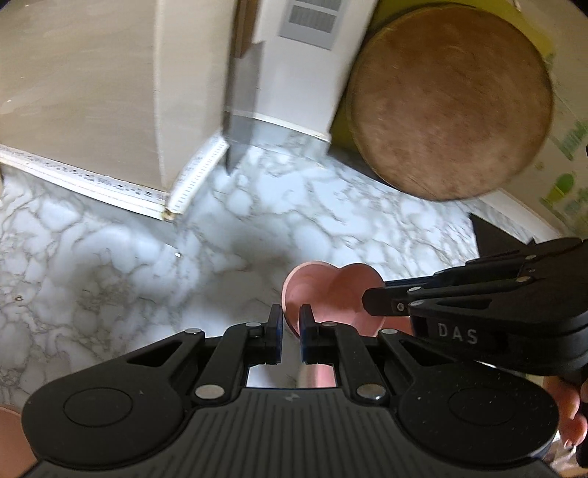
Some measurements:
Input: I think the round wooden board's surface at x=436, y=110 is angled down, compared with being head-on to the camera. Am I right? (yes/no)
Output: yes
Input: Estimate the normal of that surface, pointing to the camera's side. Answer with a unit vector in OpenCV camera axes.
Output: [-0.11, 0.80, -0.59]
